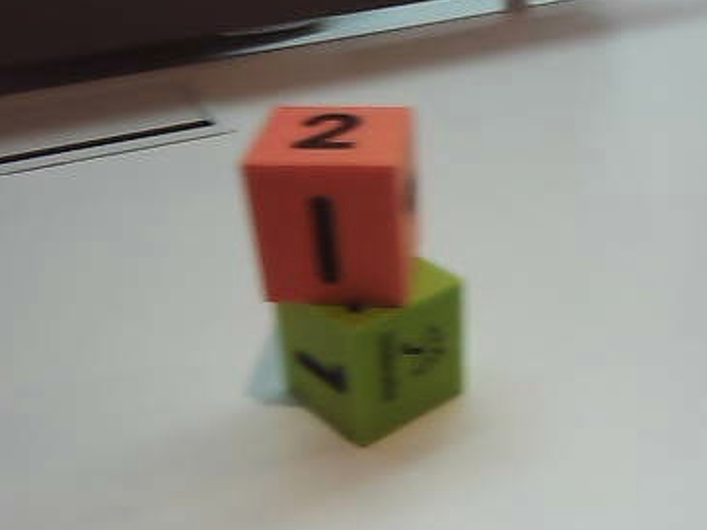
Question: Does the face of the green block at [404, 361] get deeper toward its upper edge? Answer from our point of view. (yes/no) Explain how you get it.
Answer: Normal (right, down, forward): (0.58, 0.33, -0.74)
Result: no

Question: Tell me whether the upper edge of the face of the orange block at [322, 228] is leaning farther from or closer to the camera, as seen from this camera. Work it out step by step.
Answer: Normal (right, down, forward): (-0.16, 0.49, -0.86)
Result: closer

